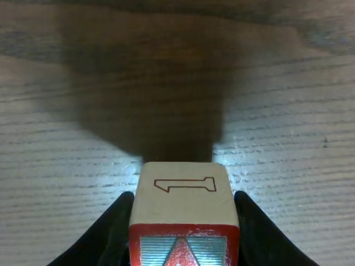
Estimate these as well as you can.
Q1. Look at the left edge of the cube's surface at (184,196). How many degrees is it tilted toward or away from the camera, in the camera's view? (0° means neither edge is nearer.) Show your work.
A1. Normal (right, down, forward): x=0.03, y=-0.89, z=-0.45
Result: 4 degrees toward

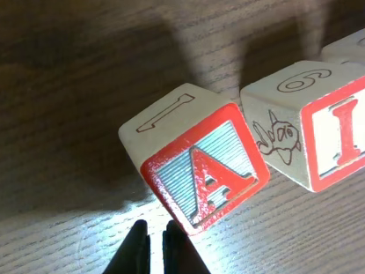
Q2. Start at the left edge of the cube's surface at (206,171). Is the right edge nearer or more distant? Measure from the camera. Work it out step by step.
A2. Normal (right, down, forward): x=0.36, y=0.30, z=-0.89
Result: more distant

